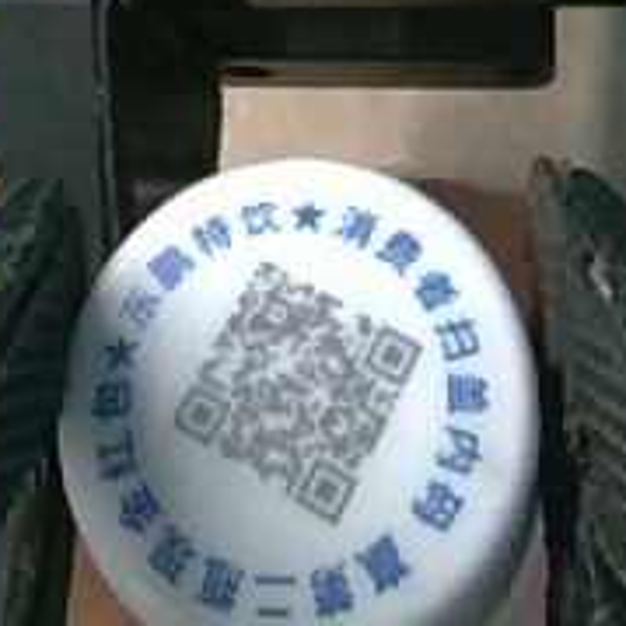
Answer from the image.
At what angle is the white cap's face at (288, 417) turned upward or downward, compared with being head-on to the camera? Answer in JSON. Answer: {"direction": "up", "degrees": 1}
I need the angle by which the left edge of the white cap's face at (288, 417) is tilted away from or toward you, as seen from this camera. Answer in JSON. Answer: {"direction": "away", "degrees": 5}
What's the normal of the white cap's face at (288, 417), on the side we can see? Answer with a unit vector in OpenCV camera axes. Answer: x=-0.08, y=-0.08, z=-0.99
